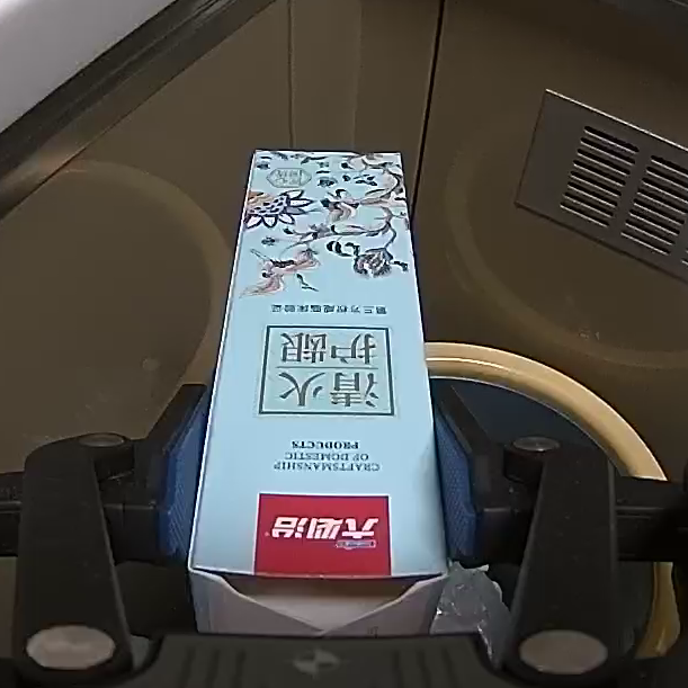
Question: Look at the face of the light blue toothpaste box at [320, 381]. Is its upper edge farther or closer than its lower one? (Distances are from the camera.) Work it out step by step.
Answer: Normal (right, down, forward): x=0.03, y=-0.75, z=-0.66
Result: farther

